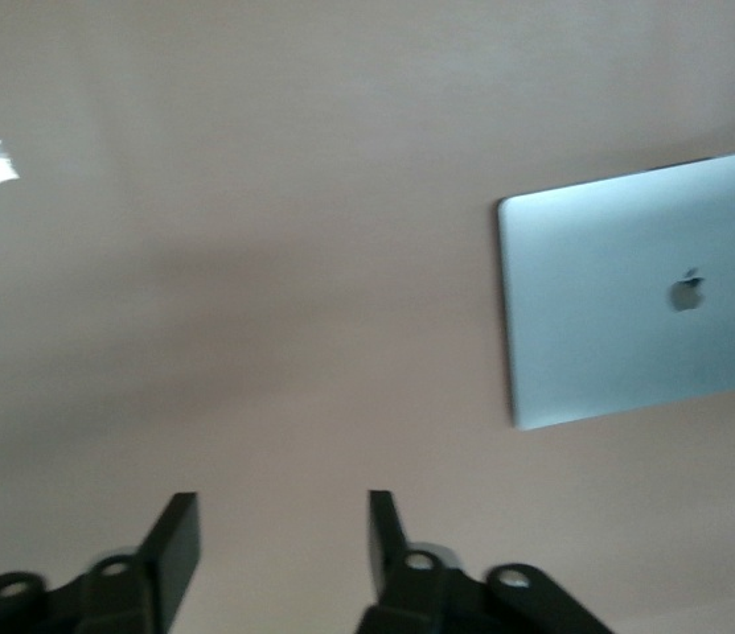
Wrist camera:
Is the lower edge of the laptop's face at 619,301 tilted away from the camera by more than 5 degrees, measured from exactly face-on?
Yes.
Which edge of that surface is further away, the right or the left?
Right.
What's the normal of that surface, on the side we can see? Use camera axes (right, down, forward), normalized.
(0.16, 0.28, -0.95)
